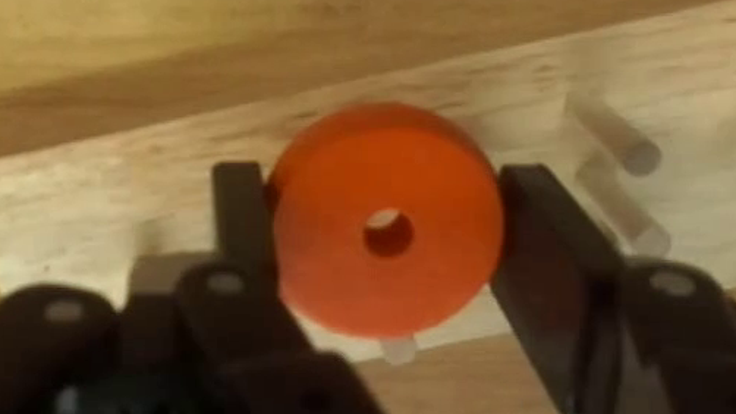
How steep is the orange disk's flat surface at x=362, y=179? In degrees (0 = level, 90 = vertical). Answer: 9 deg.
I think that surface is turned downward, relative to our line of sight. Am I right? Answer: Yep.
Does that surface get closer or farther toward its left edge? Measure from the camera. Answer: Closer.
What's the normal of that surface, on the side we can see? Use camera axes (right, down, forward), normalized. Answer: (0.20, 0.24, -0.95)
